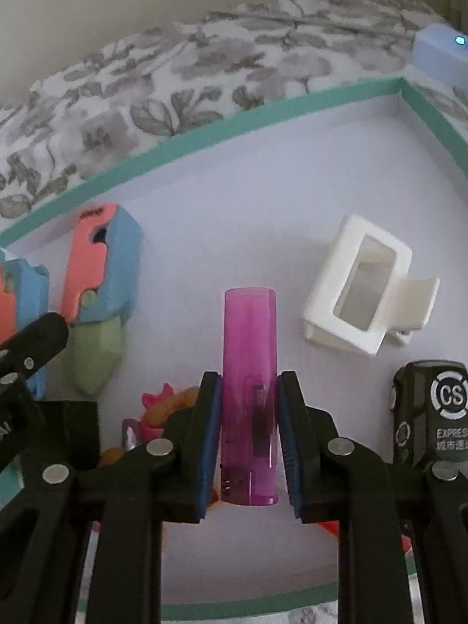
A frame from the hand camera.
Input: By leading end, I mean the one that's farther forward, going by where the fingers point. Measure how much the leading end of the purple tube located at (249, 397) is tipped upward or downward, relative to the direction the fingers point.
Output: Up by 56 deg.
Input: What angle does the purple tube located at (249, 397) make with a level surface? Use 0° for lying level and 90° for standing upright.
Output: 1 deg.
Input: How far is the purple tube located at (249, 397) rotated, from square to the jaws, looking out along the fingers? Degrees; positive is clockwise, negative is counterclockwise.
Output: 3
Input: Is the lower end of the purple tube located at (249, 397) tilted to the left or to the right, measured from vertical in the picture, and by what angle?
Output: Left by 2 deg.
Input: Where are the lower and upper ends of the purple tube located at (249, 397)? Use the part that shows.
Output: (245, 505) and (253, 288)
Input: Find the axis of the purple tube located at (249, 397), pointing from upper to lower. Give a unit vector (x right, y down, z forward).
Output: [-0.05, 0.96, -0.27]
